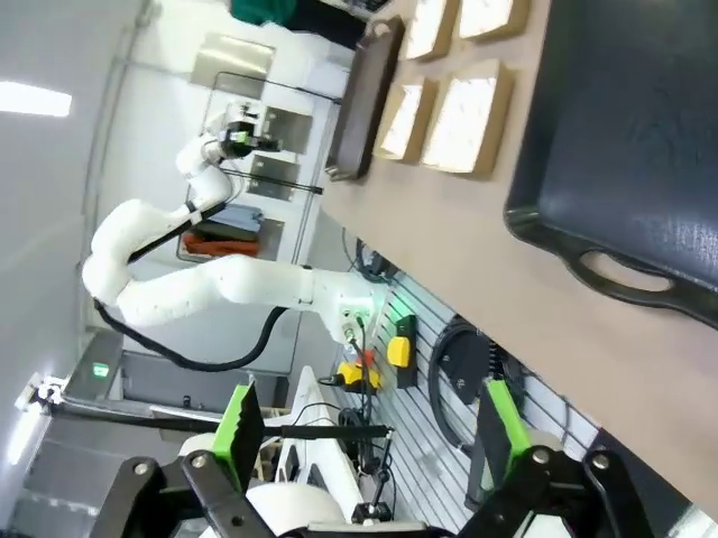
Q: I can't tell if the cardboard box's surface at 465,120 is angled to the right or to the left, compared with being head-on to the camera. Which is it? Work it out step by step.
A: Normal (right, down, forward): x=-0.93, y=-0.15, z=-0.35
Result: to the left
